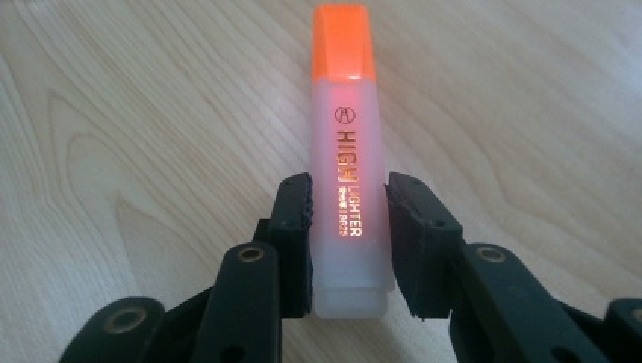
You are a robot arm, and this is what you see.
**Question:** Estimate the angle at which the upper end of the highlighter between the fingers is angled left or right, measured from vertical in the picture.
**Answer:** 1° left.

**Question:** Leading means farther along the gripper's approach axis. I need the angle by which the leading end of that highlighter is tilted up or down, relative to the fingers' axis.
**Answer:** 52° up.

